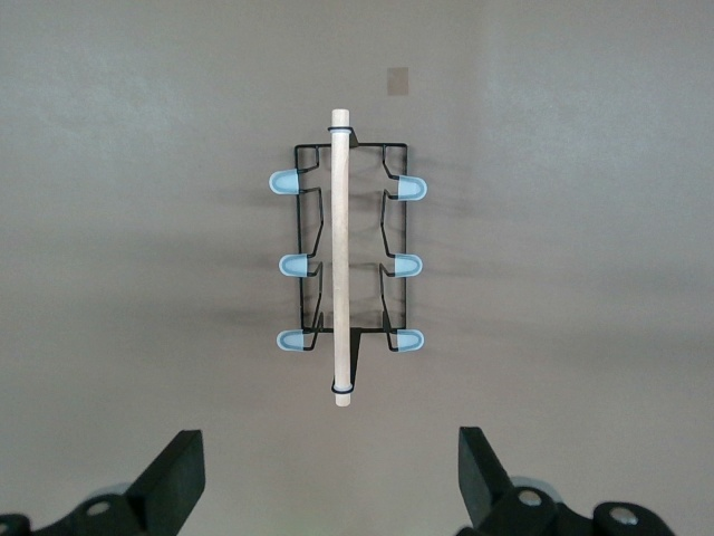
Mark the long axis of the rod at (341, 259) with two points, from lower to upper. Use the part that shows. (342, 405) and (339, 109)
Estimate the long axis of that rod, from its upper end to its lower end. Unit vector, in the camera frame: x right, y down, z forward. x=0.00, y=0.98, z=0.22
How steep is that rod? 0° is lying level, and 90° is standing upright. 1°.
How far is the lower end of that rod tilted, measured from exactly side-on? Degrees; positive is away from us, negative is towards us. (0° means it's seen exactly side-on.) 13
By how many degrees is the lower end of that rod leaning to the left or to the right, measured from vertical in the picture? 0°.
